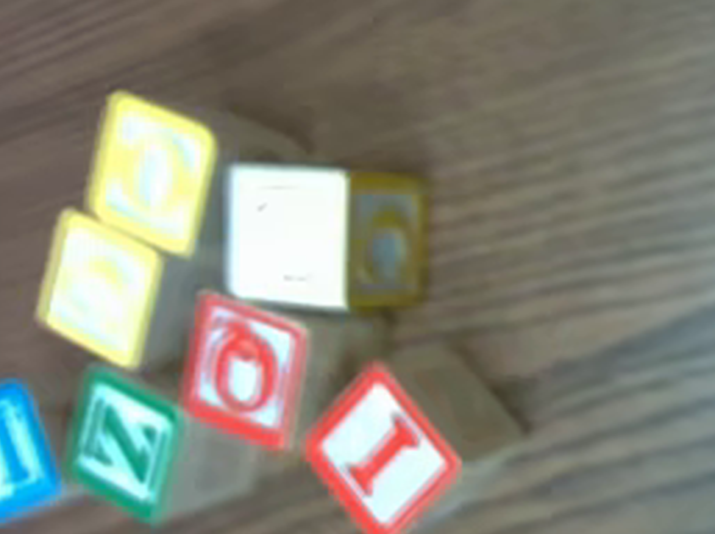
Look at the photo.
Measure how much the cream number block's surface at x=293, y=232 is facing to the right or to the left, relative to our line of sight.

41 deg left.

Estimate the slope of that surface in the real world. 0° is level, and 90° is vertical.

1 deg.

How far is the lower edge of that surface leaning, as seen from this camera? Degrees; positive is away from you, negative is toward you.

1

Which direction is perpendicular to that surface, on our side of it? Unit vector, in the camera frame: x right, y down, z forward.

[-0.61, 0.04, -0.79]

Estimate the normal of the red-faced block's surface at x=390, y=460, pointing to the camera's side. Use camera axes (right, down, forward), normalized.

[-0.61, 0.03, -0.79]

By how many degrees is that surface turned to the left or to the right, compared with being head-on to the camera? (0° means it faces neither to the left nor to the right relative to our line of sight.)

36 deg left.

